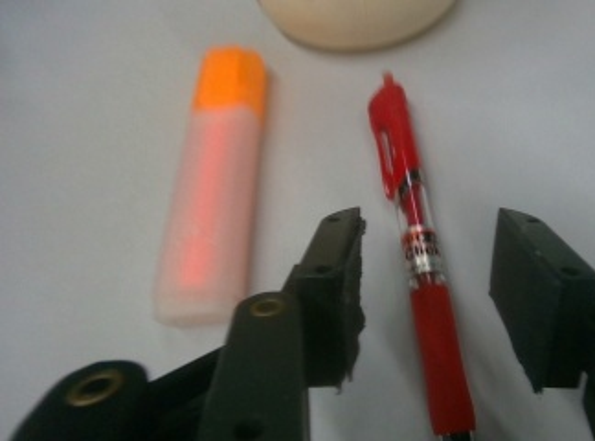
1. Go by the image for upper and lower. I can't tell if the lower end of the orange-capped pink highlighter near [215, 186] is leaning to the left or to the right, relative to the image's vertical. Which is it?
to the left
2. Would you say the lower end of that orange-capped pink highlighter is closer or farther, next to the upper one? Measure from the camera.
closer
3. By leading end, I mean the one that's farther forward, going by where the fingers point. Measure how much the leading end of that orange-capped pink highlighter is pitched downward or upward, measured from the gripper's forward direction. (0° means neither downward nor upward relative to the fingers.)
44° upward
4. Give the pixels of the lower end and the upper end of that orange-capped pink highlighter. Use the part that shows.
[194, 324] and [238, 46]
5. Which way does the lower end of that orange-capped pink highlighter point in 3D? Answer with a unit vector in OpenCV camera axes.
x=-0.04, y=0.88, z=-0.47
